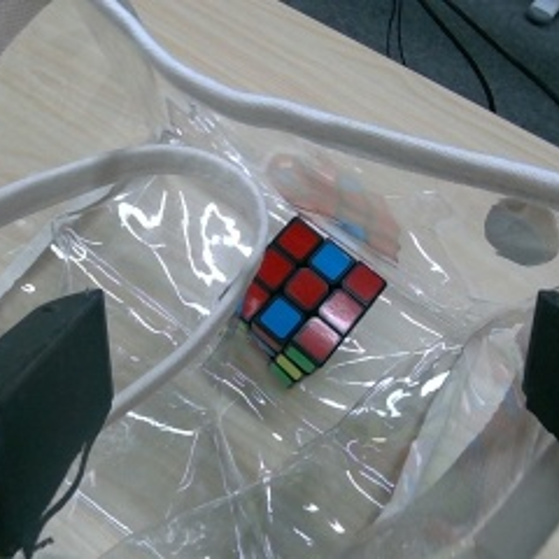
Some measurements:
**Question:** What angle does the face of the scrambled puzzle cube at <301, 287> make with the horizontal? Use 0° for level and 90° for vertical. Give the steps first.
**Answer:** Normal (right, down, forward): [0.09, -0.30, -0.95]
Up: [0.08, -0.43, -0.90]
Result: 8°

